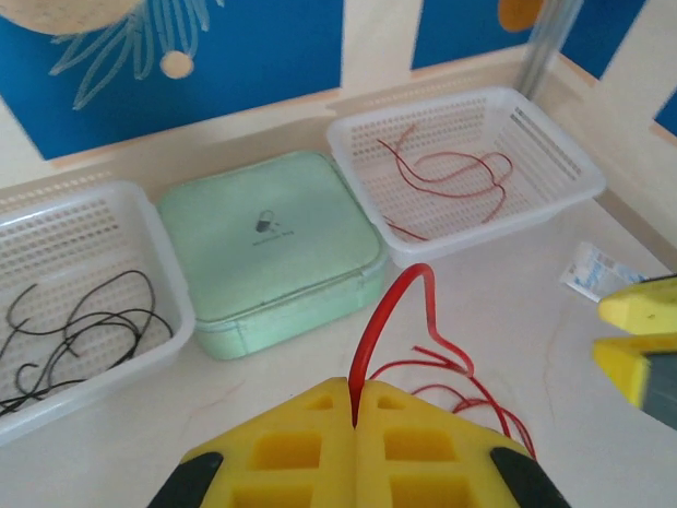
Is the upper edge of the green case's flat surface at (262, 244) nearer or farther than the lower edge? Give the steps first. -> Normal (right, down, forward): x=0.03, y=-0.59, z=-0.81
Result: Farther
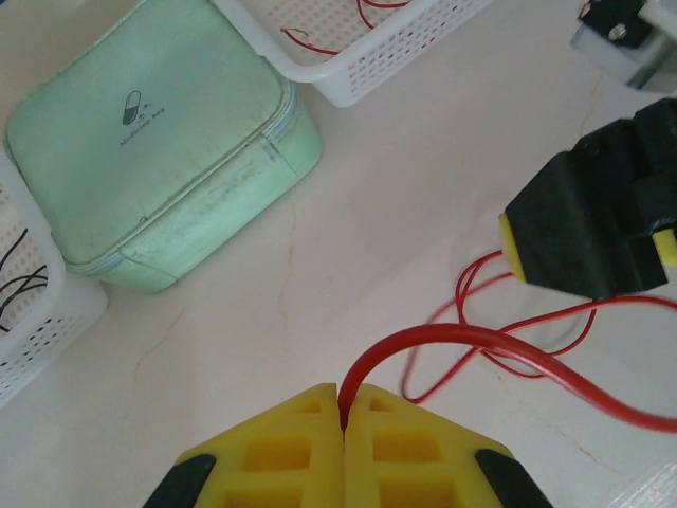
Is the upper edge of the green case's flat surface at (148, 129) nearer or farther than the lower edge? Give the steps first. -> Normal (right, down, forward): x=-0.24, y=-0.29, z=-0.93
Result: Farther
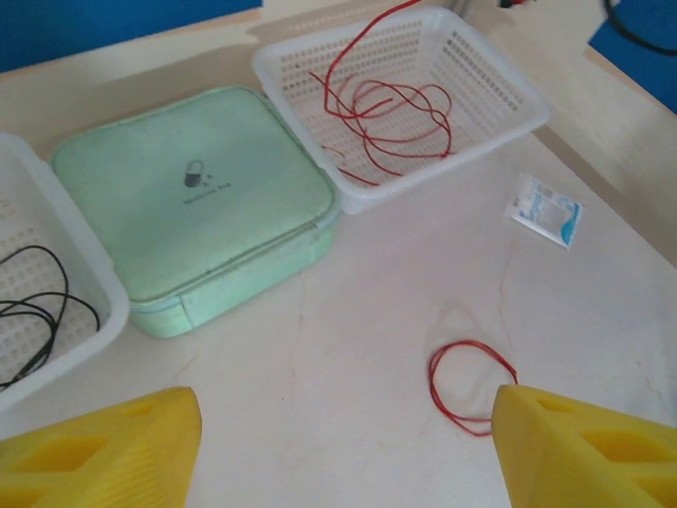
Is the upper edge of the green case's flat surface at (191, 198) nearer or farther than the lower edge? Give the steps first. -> Normal (right, down, forward): x=0.16, y=-0.48, z=-0.86
Result: Farther
